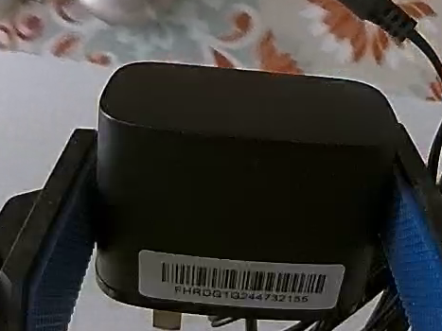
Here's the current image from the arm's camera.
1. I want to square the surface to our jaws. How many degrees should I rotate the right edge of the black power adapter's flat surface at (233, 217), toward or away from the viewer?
0 deg
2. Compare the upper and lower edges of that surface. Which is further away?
The lower edge
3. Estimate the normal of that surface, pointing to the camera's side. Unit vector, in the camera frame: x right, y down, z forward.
x=-0.02, y=0.46, z=-0.89
